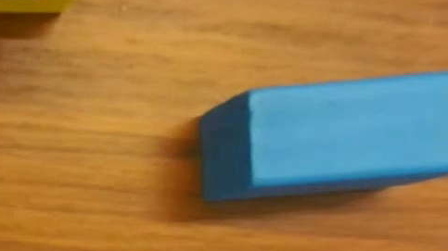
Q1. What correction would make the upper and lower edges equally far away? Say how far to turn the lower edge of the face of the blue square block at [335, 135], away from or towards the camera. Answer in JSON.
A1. {"turn": "away", "degrees": 11}

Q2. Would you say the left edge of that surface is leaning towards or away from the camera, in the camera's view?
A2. Towards

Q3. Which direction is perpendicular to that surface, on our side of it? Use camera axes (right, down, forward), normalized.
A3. (0.42, -0.19, -0.89)

